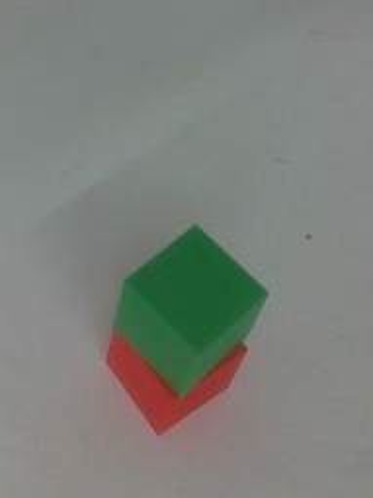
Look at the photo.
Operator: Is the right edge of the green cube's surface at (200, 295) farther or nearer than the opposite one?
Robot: farther
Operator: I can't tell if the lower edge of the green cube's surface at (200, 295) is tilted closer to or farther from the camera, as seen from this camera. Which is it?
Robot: closer
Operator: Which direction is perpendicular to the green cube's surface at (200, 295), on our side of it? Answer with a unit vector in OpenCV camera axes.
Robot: [0.13, -0.50, -0.85]
